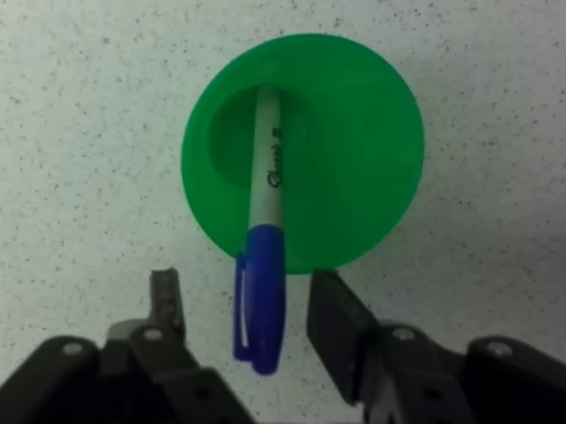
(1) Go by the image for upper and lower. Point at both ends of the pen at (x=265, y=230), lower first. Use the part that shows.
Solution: (x=258, y=373) and (x=271, y=85)
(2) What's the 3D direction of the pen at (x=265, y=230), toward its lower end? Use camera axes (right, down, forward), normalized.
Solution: [-0.01, 0.74, -0.67]
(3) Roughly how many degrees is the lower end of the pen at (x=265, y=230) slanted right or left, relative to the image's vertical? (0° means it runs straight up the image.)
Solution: left by 3°
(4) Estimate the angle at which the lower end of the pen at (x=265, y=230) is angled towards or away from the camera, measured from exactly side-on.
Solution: towards the camera by 43°
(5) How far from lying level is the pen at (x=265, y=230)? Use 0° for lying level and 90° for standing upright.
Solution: 54°
